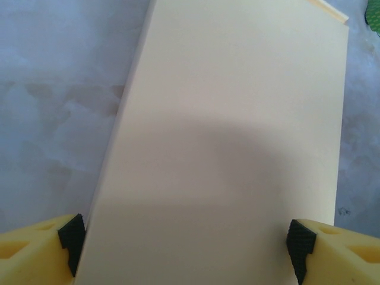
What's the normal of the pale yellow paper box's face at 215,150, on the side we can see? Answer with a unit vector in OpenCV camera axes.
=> x=0.31, y=-0.14, z=-0.94
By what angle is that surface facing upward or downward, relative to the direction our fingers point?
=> 34 degrees up
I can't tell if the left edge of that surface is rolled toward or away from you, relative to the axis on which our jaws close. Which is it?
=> toward
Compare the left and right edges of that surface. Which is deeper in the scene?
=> right
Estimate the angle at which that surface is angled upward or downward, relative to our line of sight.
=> 7 degrees up
